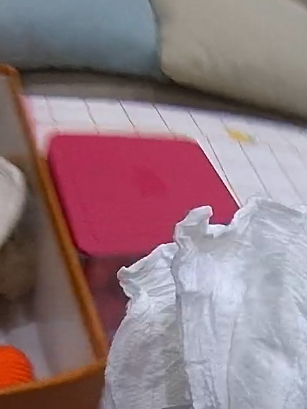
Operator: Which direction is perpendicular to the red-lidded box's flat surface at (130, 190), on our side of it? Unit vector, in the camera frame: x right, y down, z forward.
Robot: (0.30, -0.74, -0.61)
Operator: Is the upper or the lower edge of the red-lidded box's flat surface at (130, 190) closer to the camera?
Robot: the lower edge
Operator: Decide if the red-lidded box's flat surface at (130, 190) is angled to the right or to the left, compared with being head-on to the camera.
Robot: to the right
